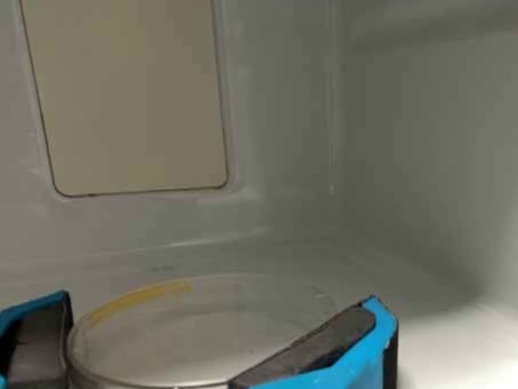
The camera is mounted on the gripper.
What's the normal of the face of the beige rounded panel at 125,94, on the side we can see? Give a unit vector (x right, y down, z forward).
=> (0.31, 0.15, -0.94)
